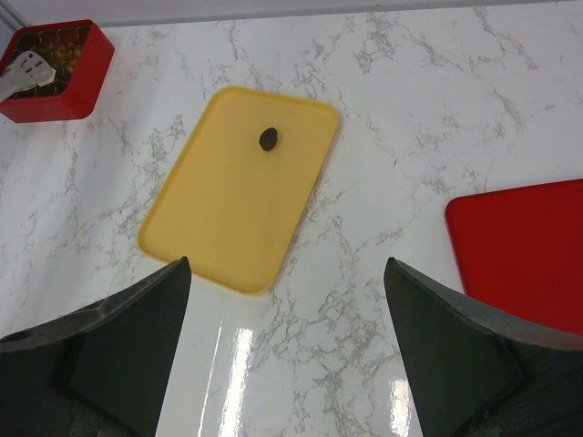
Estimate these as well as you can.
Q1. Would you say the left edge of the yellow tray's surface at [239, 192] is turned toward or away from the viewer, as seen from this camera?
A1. Away from the viewer

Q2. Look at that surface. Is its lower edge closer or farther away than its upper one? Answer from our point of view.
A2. Closer

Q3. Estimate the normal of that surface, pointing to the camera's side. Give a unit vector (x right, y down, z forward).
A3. x=-0.18, y=-0.37, z=-0.91

